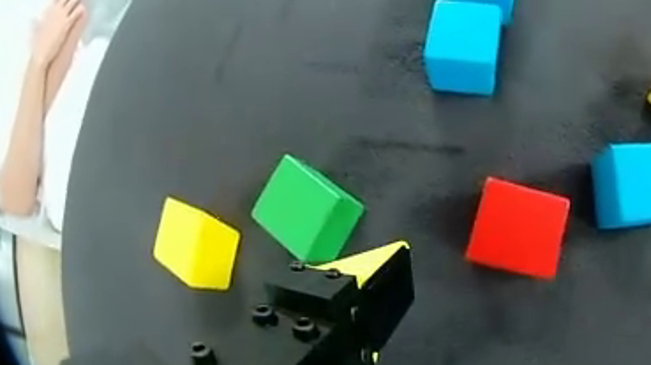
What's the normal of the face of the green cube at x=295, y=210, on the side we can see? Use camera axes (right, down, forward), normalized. x=-0.38, y=-0.22, z=-0.90
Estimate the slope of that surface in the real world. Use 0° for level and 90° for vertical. 1 degree
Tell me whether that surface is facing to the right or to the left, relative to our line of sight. To the left
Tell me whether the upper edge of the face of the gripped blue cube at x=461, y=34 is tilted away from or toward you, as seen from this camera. Away from me
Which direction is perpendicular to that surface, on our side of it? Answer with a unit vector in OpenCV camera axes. x=-0.40, y=-0.20, z=-0.90
